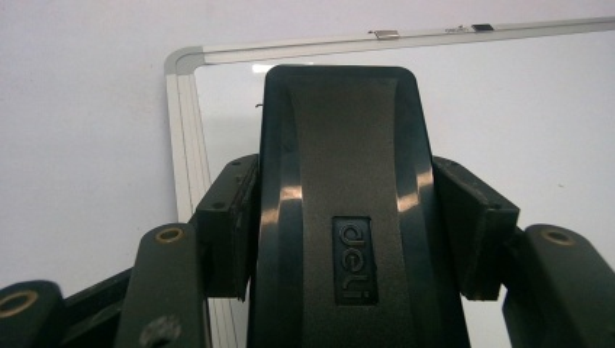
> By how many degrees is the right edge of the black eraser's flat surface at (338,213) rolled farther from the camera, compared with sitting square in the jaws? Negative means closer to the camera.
2
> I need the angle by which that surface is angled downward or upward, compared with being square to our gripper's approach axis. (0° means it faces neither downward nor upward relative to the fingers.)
Upward by 46°.
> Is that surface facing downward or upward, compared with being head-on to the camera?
Upward.
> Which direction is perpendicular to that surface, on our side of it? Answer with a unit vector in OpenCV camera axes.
x=0.04, y=-0.47, z=-0.88
